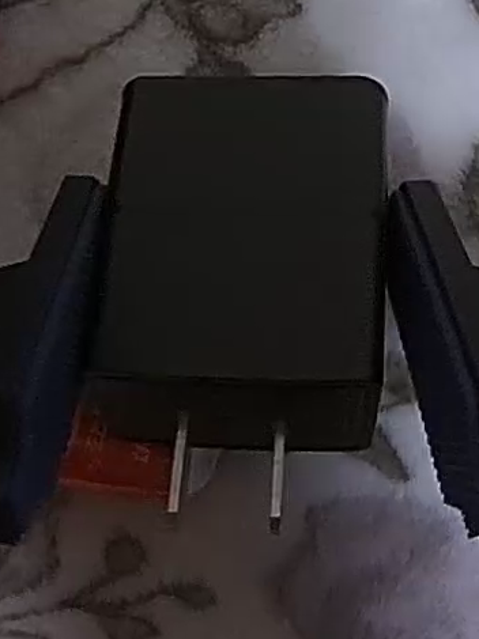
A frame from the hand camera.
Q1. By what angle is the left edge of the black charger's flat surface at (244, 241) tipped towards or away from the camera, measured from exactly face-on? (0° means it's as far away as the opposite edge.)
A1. 3° away

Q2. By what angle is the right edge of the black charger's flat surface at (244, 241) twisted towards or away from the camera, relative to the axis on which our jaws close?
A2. 3° towards

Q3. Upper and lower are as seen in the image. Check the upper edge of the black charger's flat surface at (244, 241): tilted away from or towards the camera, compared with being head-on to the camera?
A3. away

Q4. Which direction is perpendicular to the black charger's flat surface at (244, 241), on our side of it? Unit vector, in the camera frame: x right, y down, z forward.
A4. (-0.05, -0.44, -0.90)

